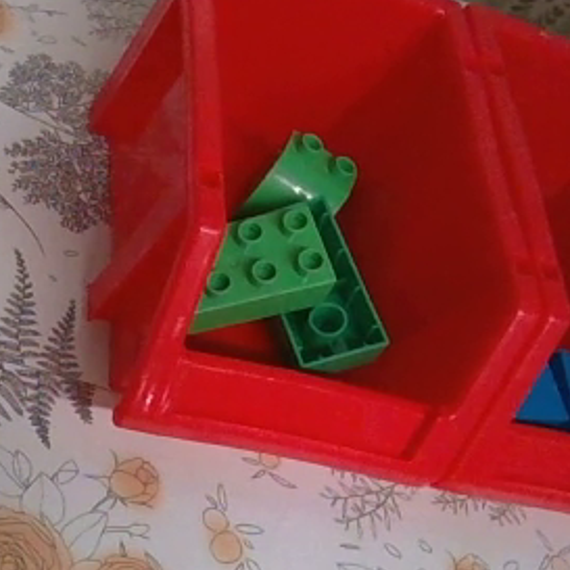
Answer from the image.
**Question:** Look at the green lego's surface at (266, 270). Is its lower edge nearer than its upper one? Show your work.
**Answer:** Normal (right, down, forward): [0.26, -0.39, -0.88]
Result: yes

